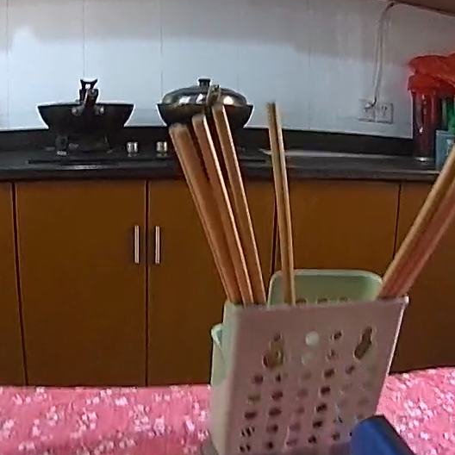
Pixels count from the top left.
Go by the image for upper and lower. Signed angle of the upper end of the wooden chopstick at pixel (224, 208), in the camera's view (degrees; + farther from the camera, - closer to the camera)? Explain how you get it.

Ends: upper (197, 115); lower (248, 303)
Axis, lower to upper (right, down, forward): x=-0.22, y=-0.82, z=-0.53
Result: -31

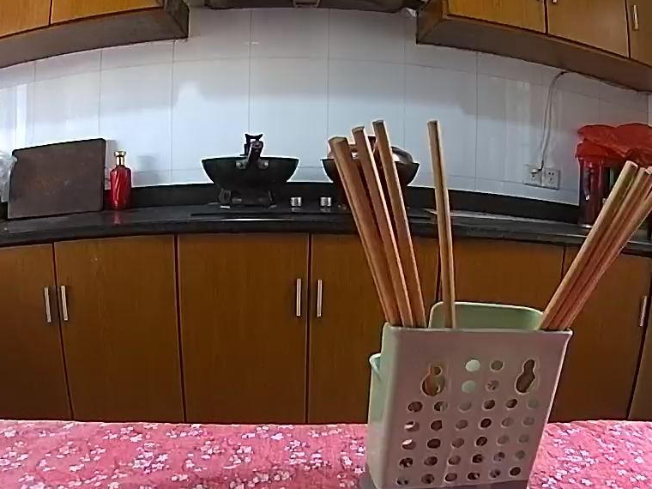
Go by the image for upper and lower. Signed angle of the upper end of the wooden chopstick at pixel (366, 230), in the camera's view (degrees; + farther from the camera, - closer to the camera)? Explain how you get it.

Ends: upper (337, 136); lower (394, 326)
Axis, lower to upper (right, down, forward): x=-0.29, y=-0.84, z=-0.45
Result: -28

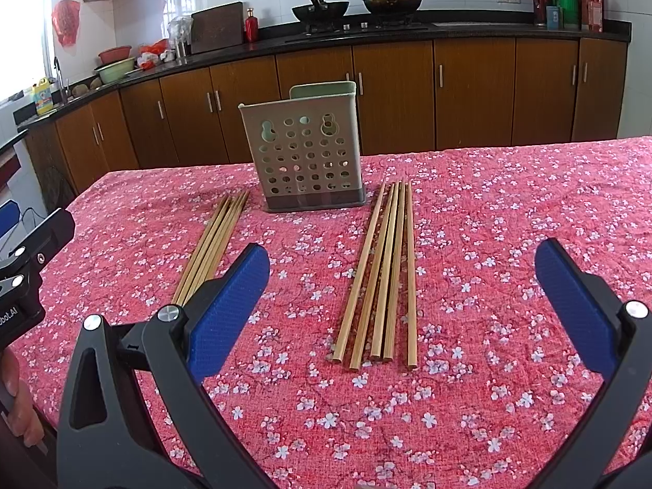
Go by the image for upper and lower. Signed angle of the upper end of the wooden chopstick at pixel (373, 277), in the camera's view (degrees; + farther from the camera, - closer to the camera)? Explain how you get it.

Ends: upper (393, 183); lower (353, 370)
Axis, lower to upper (right, down, forward): x=0.28, y=-0.66, z=0.70
Result: 46

